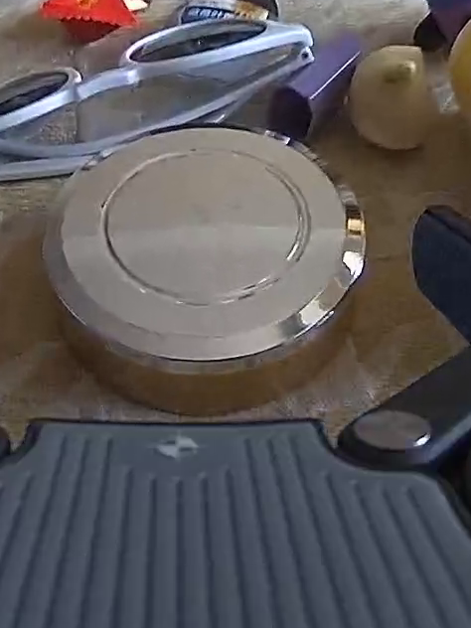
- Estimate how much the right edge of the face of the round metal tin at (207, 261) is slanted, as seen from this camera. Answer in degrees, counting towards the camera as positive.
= 0
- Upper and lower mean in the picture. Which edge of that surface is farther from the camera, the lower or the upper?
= The upper edge
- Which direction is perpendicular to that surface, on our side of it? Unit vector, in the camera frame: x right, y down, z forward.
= [0.03, -0.55, -0.84]
